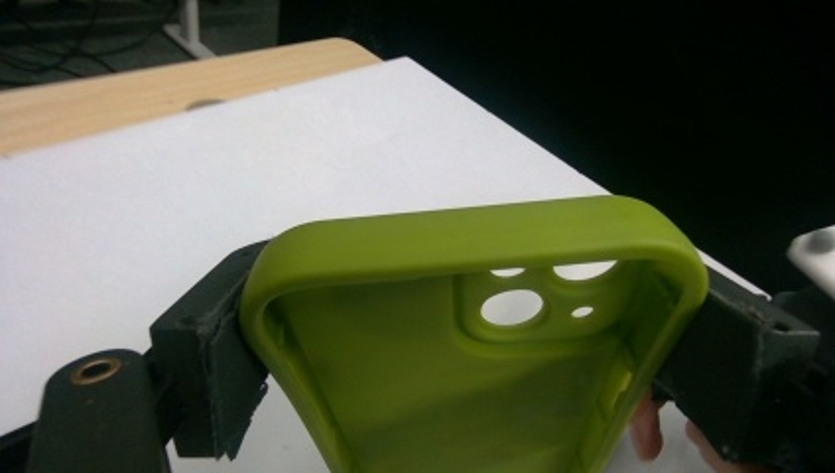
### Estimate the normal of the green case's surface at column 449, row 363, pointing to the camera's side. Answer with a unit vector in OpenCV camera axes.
(0.07, 0.60, -0.80)

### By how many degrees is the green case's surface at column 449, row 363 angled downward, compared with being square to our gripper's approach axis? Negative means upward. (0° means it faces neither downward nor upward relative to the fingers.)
18

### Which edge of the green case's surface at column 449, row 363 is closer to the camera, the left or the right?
The left edge

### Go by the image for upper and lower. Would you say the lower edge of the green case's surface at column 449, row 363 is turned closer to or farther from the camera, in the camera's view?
Farther from the camera

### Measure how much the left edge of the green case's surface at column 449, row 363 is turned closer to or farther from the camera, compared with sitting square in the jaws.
Closer to the camera by 4 degrees

